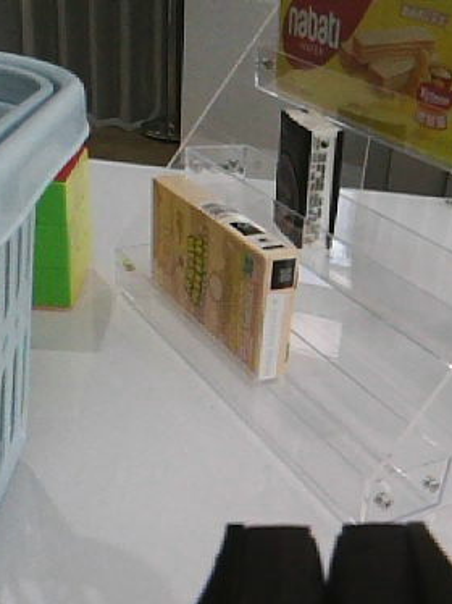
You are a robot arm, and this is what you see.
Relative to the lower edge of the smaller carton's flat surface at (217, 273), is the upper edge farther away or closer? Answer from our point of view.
Closer.

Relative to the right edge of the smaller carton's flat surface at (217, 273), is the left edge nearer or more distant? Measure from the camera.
More distant.

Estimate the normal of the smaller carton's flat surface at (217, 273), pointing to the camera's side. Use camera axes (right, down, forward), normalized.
[-0.87, 0.14, -0.46]

